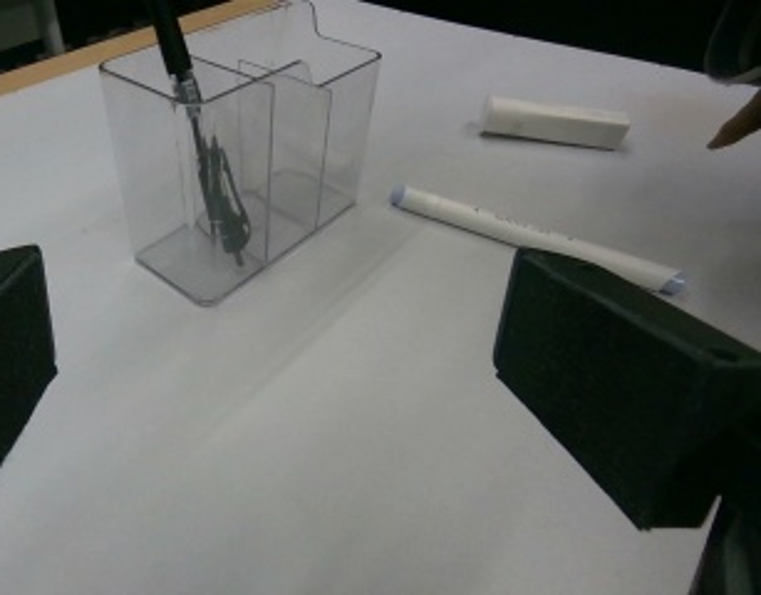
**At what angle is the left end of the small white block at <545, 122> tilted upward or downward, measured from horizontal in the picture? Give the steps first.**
Ends: left <470, 113>; right <628, 132>
Result: Up by 7°

